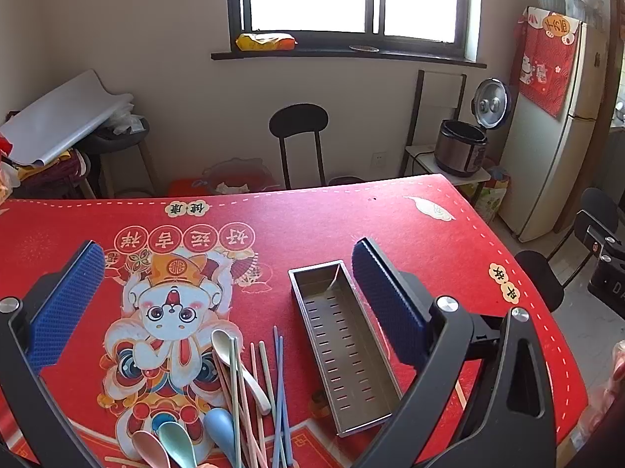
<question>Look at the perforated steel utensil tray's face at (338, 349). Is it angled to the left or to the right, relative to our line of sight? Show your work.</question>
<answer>Normal (right, down, forward): (0.09, -0.72, -0.69)
Result: Right</answer>
